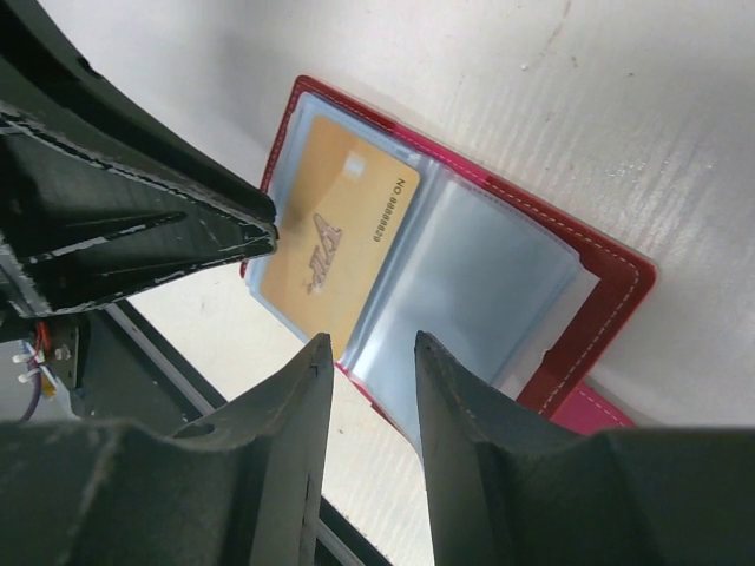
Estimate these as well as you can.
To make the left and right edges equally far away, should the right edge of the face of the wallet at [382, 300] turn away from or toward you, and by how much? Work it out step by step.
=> Normal (right, down, forward): (-0.54, 0.17, -0.83)
Result: Turn it away from me by 33 deg
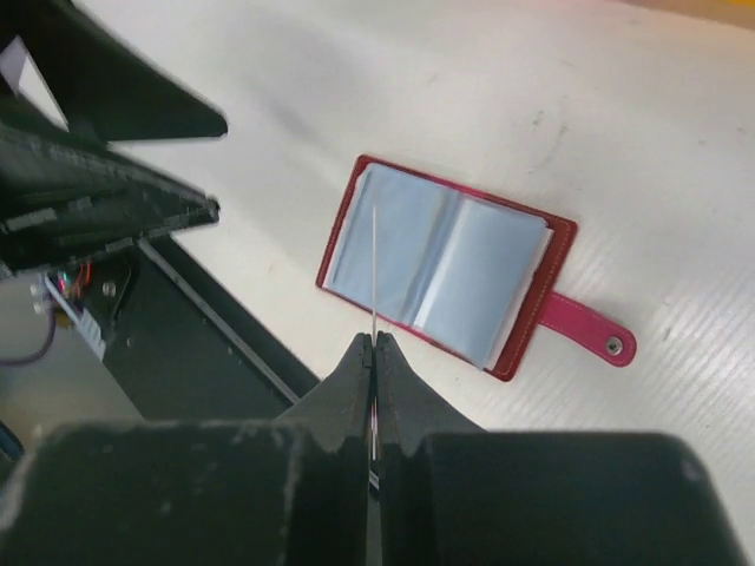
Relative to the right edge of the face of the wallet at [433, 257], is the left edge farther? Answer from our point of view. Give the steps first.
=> Normal (right, down, forward): (-0.53, 0.01, -0.85)
Result: Yes
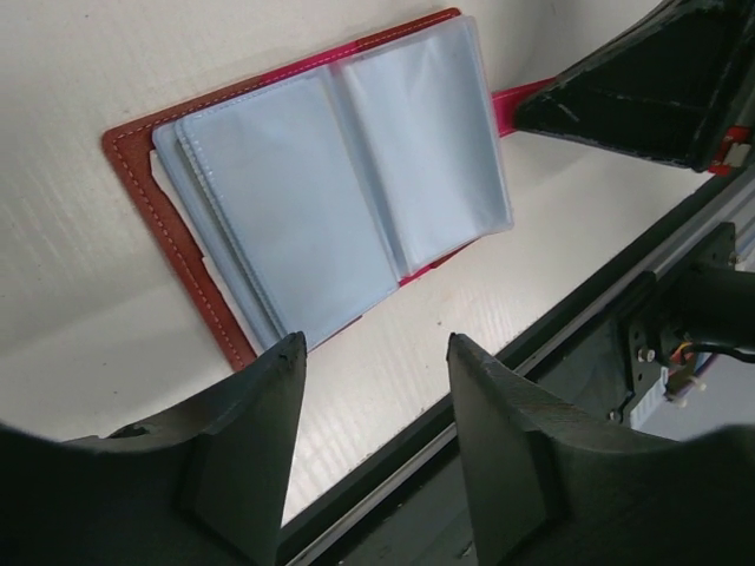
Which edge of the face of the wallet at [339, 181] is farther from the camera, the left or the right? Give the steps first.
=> Normal (right, down, forward): (0.57, 0.15, -0.81)
Result: Right
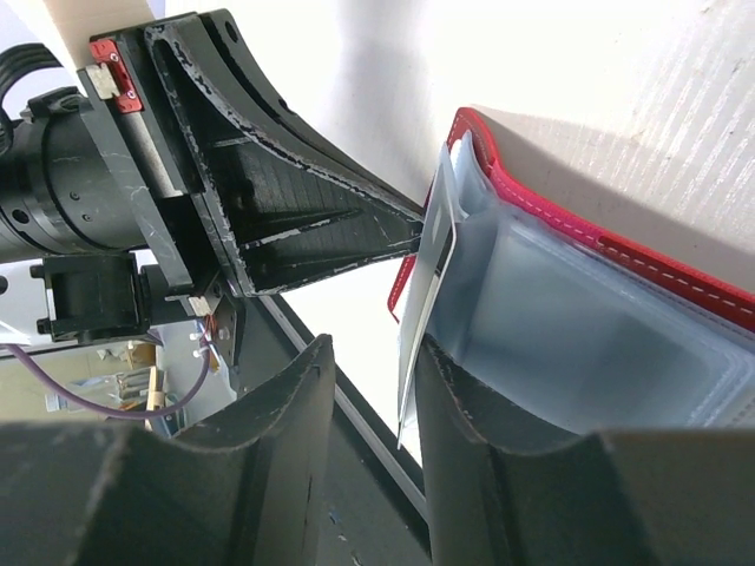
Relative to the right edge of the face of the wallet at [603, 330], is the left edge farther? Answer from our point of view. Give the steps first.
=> Normal (right, down, forward): (-0.72, 0.16, -0.67)
Result: Yes
